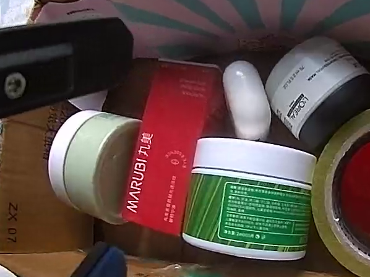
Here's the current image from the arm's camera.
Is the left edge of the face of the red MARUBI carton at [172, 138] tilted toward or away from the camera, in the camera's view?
away from the camera

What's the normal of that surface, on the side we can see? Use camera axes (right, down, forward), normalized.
[-0.40, -0.16, -0.90]

